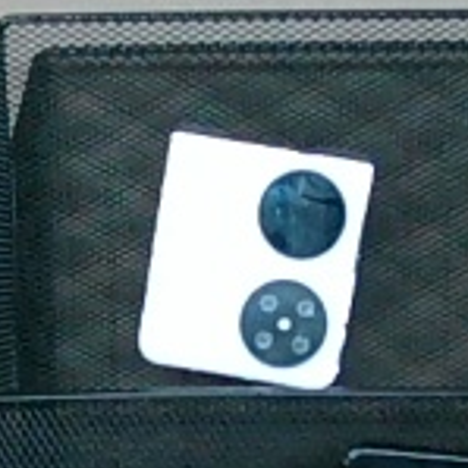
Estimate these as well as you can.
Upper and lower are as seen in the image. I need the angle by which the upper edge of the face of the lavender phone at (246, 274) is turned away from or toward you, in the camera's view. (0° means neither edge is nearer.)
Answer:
1 deg away from me
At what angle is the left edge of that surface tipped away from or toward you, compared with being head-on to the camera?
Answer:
2 deg away from me
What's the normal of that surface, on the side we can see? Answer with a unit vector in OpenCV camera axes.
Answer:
(-0.04, -0.04, -1.00)
